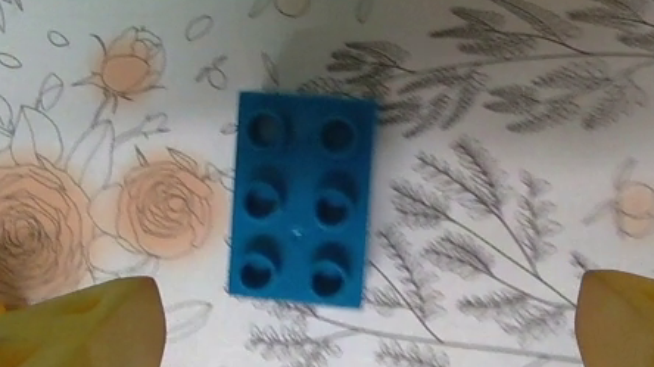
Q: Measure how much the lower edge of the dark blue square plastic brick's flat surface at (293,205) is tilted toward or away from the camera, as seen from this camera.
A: 15° away
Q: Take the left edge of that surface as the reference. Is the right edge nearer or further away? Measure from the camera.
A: nearer
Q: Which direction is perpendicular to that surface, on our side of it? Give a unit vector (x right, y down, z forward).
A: [-0.14, 0.21, -0.97]
